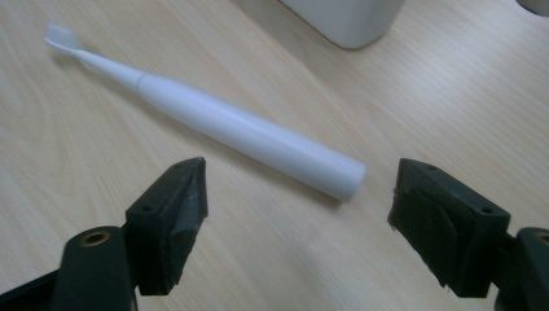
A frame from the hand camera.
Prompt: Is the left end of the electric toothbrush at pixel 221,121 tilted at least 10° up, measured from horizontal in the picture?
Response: yes

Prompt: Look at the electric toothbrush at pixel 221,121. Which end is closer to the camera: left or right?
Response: right

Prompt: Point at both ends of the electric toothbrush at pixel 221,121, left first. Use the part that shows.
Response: 44,36 and 359,187

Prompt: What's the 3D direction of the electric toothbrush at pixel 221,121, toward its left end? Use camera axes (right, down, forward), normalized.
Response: x=-0.89, y=-0.43, z=0.12

